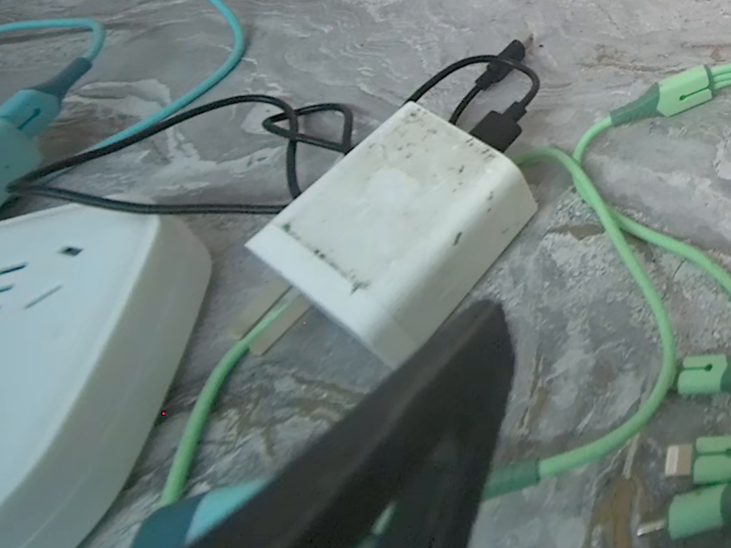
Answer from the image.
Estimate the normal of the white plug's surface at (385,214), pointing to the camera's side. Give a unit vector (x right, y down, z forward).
[-0.40, -0.47, -0.79]
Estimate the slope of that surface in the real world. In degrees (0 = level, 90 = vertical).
6 degrees
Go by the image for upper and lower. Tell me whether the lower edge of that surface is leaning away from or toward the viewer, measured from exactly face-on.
toward the viewer
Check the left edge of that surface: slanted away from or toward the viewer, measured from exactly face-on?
away from the viewer
